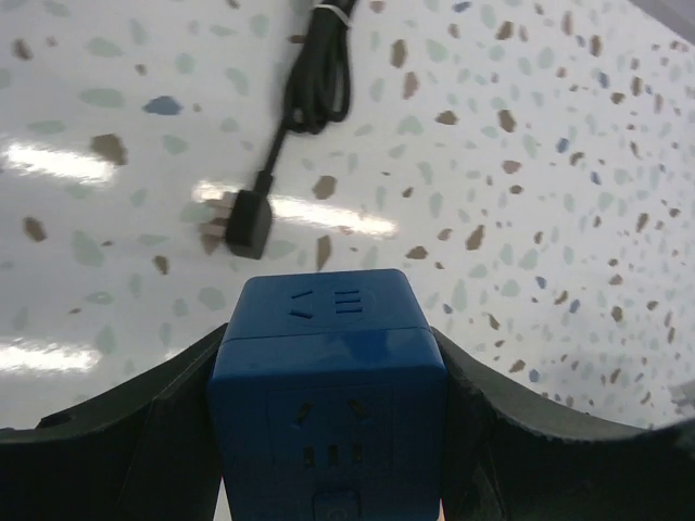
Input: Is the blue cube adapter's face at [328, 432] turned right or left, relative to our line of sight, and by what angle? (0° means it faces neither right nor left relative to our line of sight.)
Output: 4 degrees right
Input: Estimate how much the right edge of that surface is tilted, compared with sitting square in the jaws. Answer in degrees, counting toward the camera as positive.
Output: -5
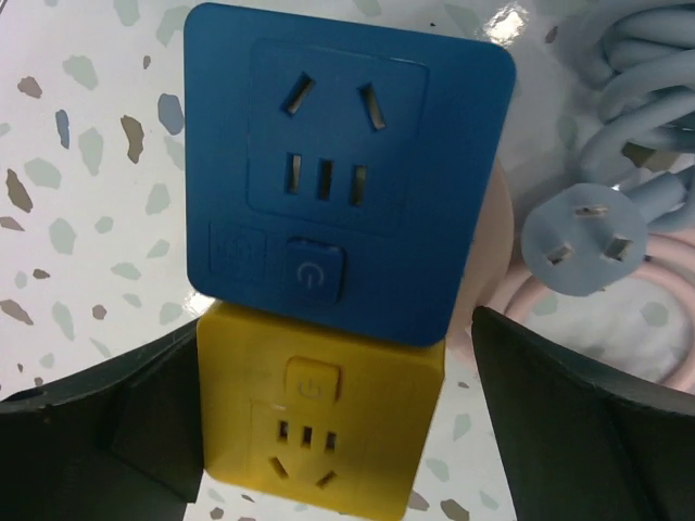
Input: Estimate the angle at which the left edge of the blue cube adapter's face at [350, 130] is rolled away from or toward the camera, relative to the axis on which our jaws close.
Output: 10 degrees away from the camera
